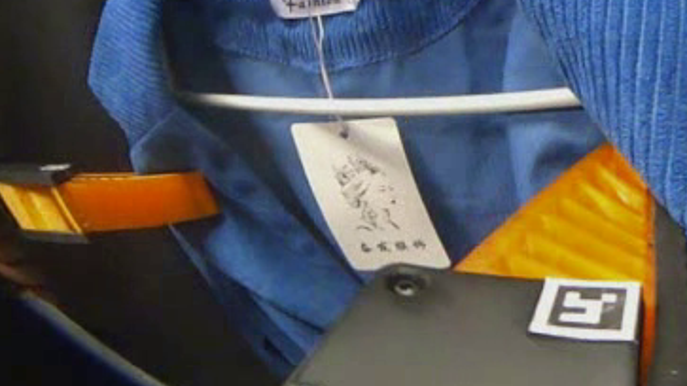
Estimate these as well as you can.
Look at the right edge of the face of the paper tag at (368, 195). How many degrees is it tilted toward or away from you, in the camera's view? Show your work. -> Normal (right, down, forward): [-0.50, 0.19, -0.85]
Result: 28° toward me
